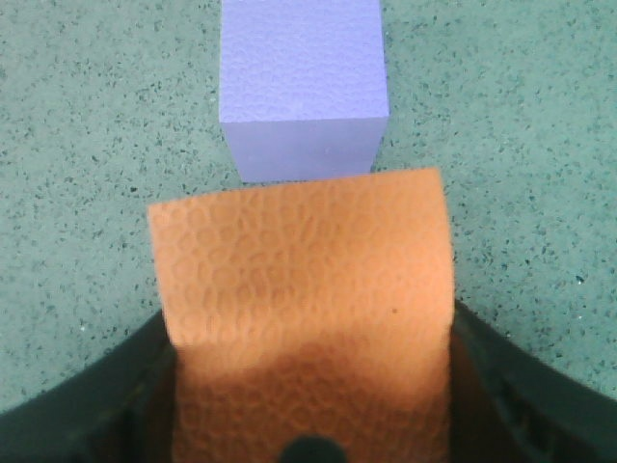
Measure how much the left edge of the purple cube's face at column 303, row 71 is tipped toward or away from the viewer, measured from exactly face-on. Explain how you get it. Normal (right, down, forward): x=0.00, y=-0.26, z=-0.97
Result: 1° away
